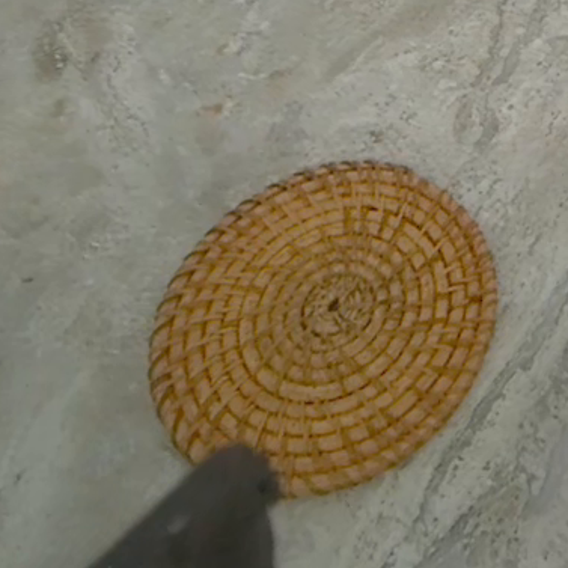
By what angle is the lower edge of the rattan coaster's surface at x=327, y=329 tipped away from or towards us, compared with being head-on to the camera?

27° towards

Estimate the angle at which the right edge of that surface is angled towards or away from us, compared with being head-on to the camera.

11° towards

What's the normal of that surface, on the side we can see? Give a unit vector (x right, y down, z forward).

x=-0.19, y=-0.48, z=-0.86

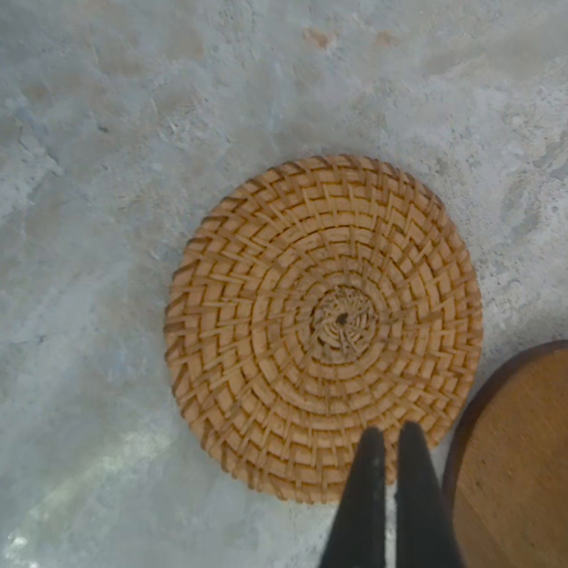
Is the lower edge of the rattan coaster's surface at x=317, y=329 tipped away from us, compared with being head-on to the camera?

yes

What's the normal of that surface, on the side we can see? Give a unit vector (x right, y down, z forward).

x=0.03, y=0.09, z=-1.00

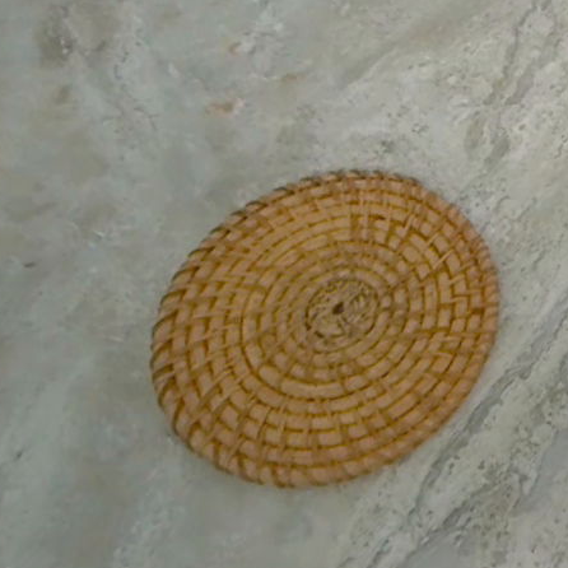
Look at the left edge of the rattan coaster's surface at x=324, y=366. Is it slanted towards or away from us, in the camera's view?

away

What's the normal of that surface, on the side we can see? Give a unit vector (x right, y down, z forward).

x=-0.26, y=-0.43, z=-0.87

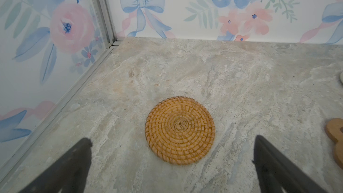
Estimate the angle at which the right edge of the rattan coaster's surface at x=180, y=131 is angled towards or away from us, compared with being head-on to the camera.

1° towards

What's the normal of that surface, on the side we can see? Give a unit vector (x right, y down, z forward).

x=-0.05, y=-0.66, z=-0.75

